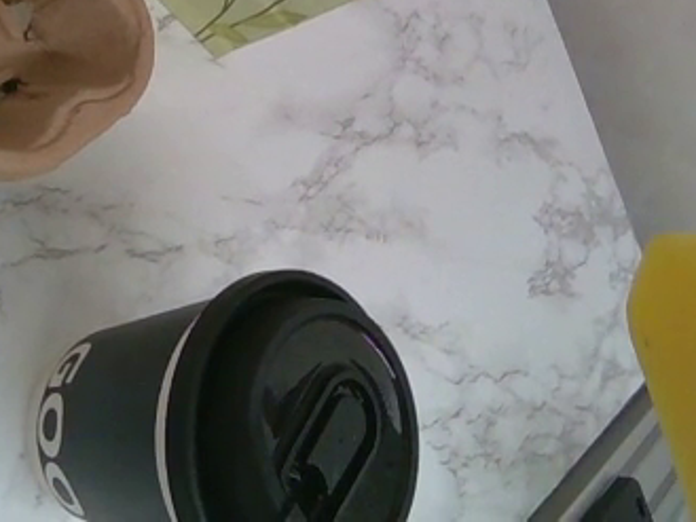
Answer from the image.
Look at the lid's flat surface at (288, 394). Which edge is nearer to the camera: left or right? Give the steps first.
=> Normal (right, down, forward): x=0.74, y=-0.18, z=-0.64
Result: left
